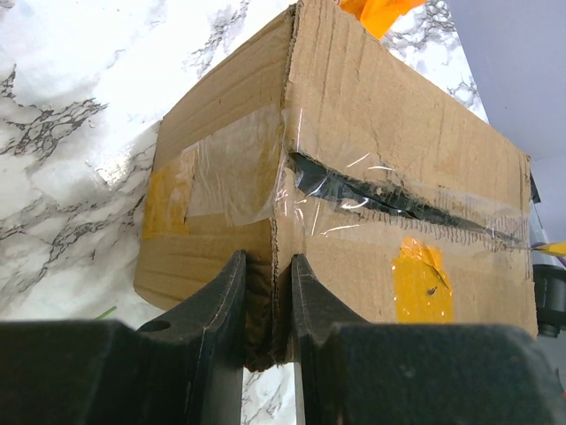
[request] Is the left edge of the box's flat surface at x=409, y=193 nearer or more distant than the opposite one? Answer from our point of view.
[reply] Nearer.
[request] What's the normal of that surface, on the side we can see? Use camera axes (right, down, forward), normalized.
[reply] [0.56, -0.05, -0.83]
